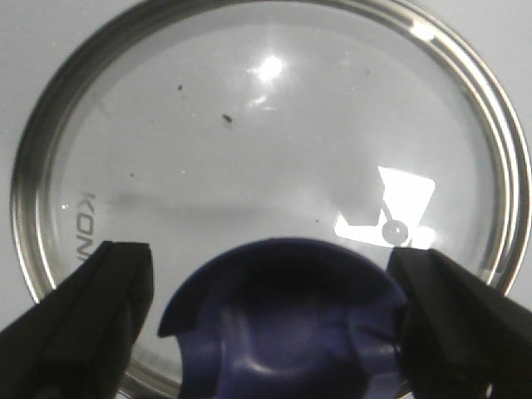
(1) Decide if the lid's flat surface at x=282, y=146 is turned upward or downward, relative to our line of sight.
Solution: Downward.
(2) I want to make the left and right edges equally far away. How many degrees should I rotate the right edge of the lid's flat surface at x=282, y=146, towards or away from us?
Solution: Turn it towards us by 4°.
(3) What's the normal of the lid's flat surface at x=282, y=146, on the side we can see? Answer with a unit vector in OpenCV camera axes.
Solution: [0.03, 0.40, -0.92]
